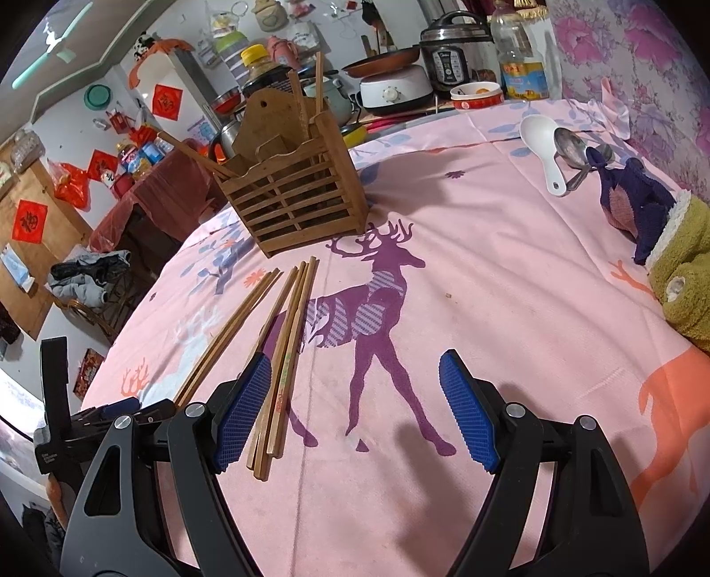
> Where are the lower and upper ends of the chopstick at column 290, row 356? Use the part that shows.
column 271, row 456 and column 315, row 256
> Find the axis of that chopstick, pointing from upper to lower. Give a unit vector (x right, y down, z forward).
x=-0.06, y=0.71, z=-0.70
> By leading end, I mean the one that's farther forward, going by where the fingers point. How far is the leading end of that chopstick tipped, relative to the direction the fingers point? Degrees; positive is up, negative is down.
29
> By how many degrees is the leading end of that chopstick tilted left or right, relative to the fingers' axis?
4° right
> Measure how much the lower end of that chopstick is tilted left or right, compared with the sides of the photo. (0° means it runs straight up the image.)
12° left
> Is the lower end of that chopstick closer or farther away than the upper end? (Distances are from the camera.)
Closer
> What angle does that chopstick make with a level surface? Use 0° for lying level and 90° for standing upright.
1°
